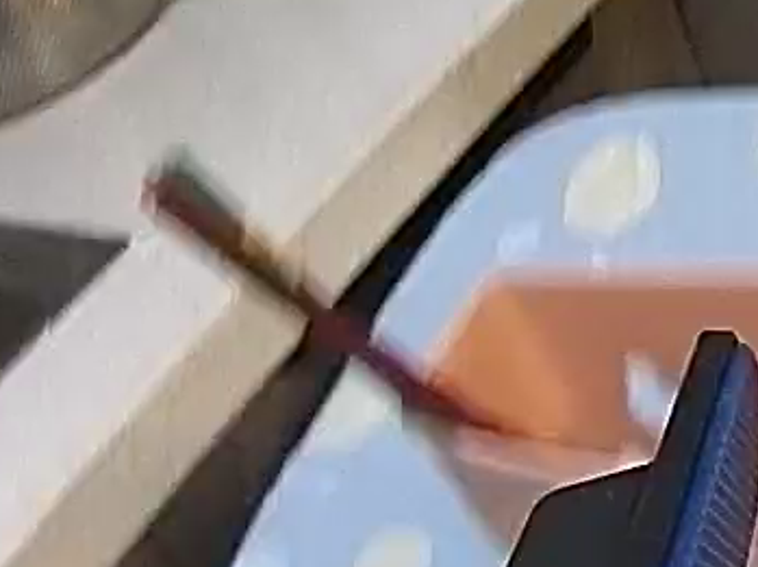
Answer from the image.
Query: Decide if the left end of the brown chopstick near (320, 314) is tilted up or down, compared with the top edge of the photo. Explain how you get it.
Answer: Ends: left (152, 172); right (496, 448)
Result: up
